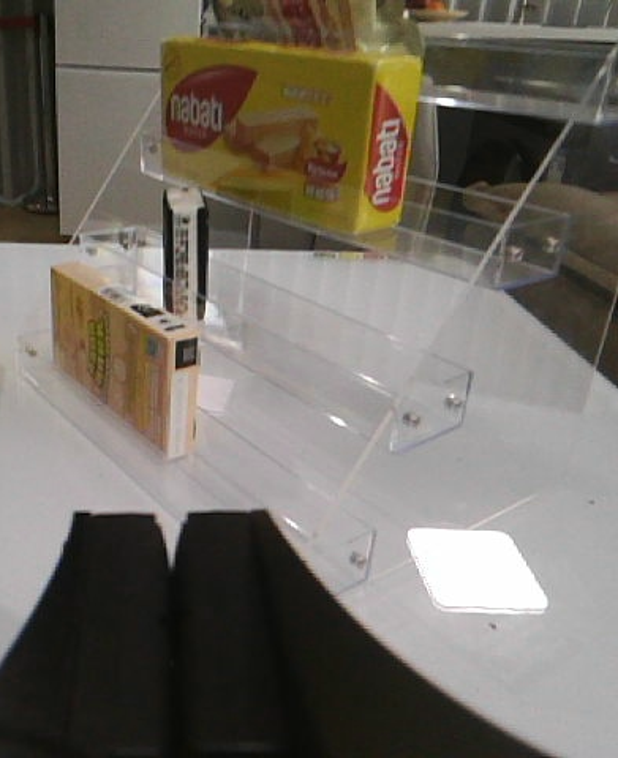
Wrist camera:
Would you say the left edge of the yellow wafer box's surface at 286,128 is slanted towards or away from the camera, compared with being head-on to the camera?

away

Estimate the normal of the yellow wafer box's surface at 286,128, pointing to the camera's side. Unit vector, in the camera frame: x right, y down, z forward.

x=-0.70, y=0.27, z=-0.66

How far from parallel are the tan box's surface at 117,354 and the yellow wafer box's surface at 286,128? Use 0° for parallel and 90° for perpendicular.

4°

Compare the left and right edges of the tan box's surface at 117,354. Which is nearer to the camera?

right

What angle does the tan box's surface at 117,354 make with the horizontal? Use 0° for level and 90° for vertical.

89°

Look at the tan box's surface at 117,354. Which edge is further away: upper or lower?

lower

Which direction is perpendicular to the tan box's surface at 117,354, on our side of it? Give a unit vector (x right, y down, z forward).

x=-0.71, y=0.21, z=-0.67

